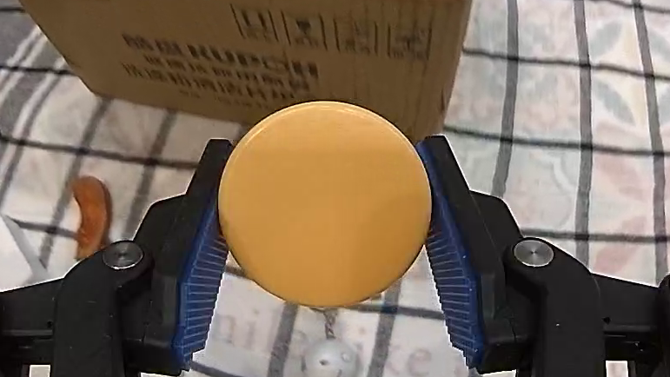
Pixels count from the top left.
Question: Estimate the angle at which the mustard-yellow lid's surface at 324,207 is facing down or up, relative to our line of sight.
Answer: Down by 5°

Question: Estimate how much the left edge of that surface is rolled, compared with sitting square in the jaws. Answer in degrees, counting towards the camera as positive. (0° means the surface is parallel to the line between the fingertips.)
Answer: -2

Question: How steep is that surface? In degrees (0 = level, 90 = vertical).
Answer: 22°

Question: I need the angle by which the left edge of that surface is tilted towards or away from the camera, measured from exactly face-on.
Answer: Away from the camera by 1°

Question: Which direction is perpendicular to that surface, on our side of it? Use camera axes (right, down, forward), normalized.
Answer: [-0.01, 0.05, -1.00]

